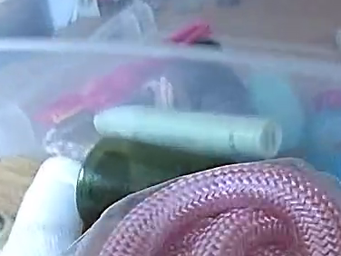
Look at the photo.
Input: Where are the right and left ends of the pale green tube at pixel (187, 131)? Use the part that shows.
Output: (280, 146) and (94, 117)
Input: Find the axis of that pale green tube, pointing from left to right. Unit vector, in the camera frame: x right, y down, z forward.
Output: [0.84, 0.13, -0.54]
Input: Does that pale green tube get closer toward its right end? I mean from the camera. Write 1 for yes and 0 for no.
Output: 1
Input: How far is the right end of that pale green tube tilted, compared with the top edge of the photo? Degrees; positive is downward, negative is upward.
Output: 9
